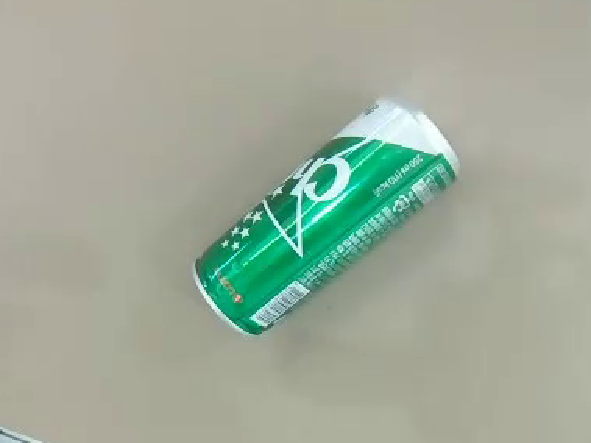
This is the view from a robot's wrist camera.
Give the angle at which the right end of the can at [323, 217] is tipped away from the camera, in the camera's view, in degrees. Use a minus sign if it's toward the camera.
-8
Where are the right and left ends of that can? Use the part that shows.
[432, 123] and [214, 311]
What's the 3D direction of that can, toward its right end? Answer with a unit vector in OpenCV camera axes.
[0.74, -0.65, -0.17]
